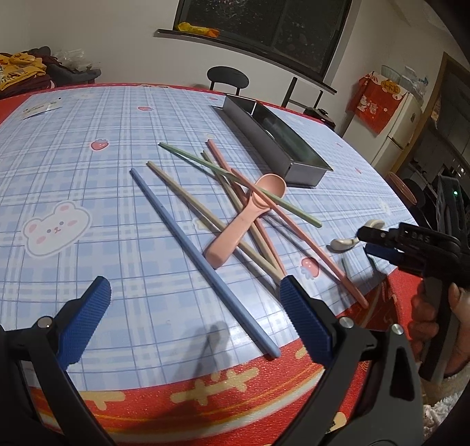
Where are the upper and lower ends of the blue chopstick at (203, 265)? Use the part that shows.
(131, 168) and (277, 358)
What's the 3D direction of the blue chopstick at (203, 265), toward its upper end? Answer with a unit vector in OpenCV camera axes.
x=-0.64, y=-0.69, z=0.33
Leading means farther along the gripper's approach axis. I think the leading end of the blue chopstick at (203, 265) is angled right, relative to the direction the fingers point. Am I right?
no
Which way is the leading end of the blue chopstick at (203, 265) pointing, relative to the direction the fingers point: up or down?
up
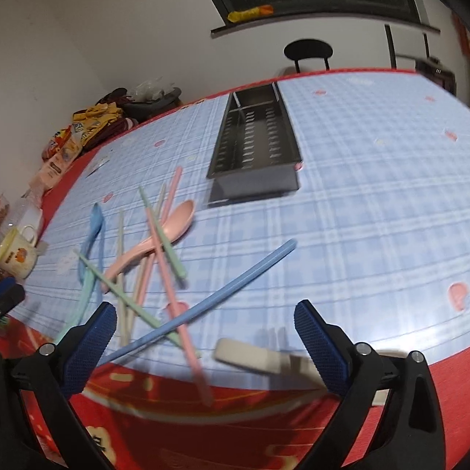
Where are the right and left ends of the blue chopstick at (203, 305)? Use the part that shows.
(296, 241) and (106, 360)
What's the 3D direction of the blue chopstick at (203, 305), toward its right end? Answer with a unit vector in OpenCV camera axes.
x=0.82, y=-0.55, z=0.14
